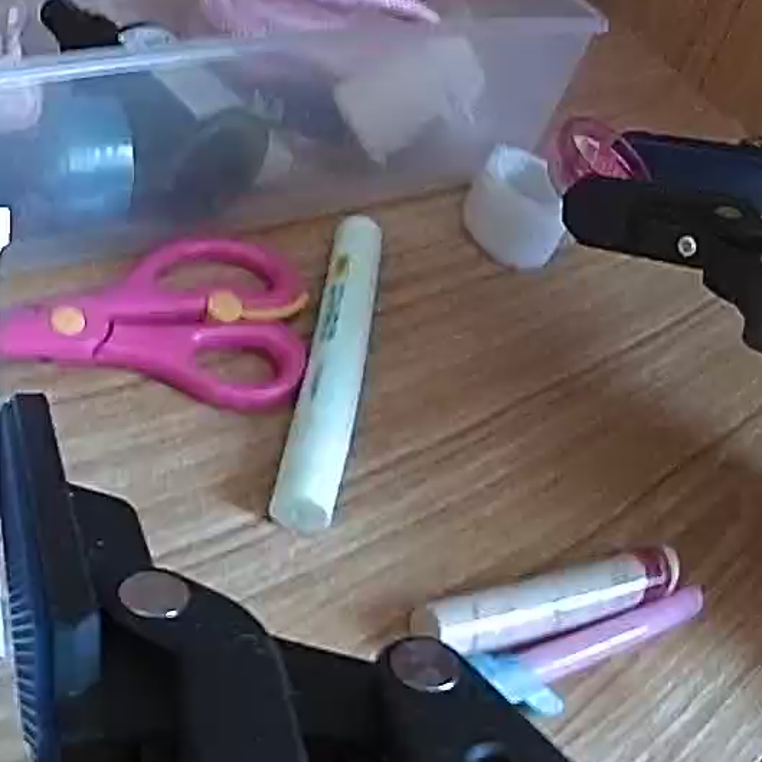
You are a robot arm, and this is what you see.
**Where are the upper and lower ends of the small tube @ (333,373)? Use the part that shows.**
(361,215) and (297,530)

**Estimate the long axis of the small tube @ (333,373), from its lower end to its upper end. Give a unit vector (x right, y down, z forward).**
(0.10, -0.74, 0.67)

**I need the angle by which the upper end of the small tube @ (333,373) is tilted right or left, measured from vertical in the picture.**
11 deg right

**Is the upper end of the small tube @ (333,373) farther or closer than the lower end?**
farther

